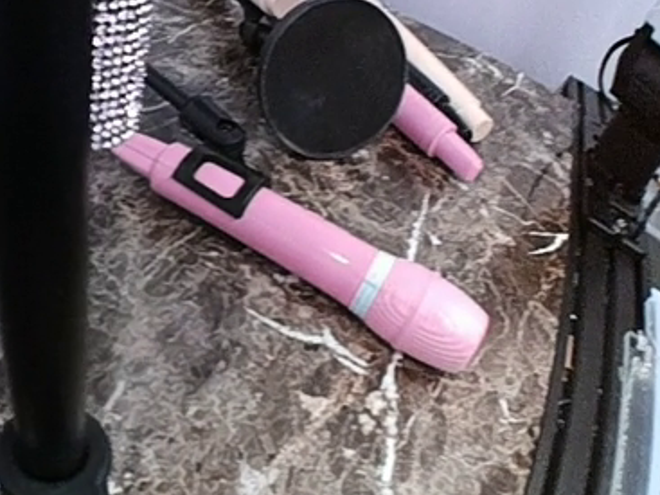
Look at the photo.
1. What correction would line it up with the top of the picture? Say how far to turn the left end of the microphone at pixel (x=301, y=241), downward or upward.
Turn it downward by 32 deg
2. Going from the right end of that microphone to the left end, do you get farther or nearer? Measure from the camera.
Farther
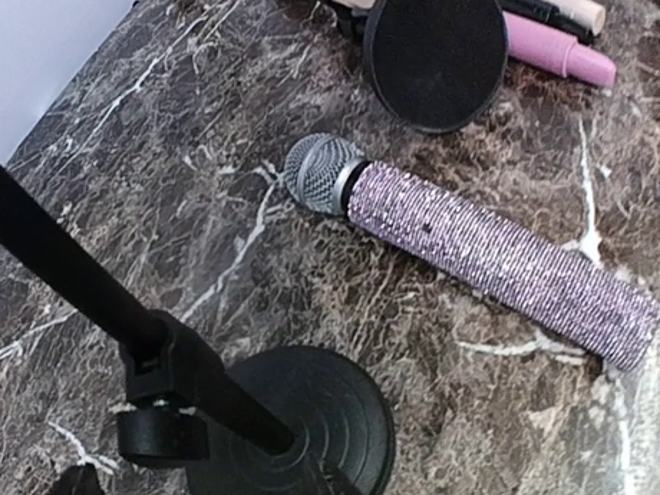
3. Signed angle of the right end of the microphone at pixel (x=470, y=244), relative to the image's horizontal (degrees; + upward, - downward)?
-28
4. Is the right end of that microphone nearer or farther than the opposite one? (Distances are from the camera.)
Nearer
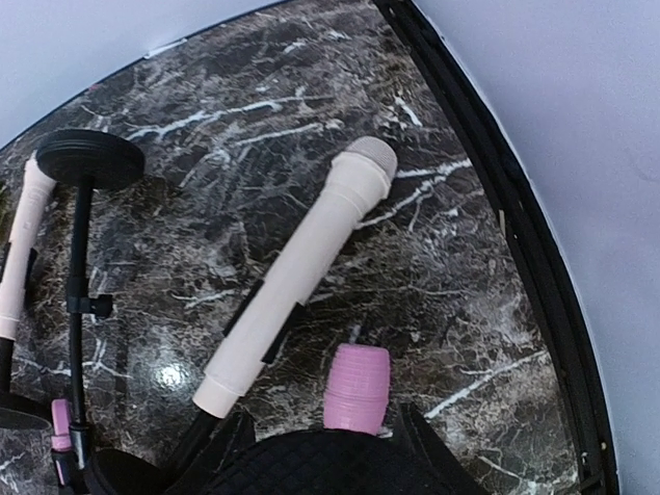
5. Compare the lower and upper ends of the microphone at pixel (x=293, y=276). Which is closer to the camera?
The lower end
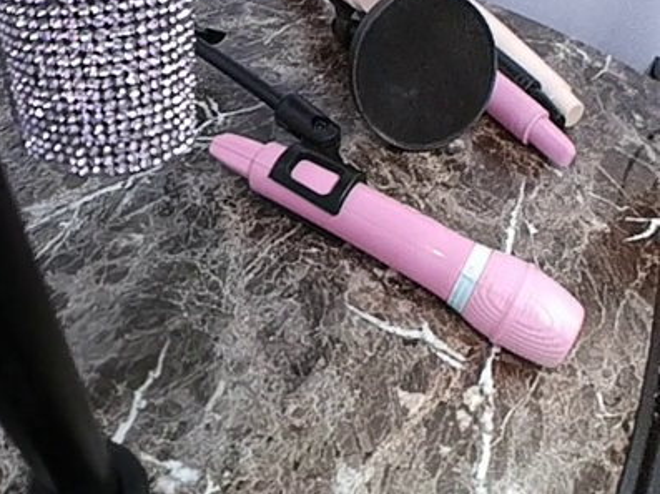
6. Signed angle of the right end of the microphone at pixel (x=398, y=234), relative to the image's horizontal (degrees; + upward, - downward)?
-30
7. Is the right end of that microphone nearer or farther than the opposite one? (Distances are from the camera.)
Nearer
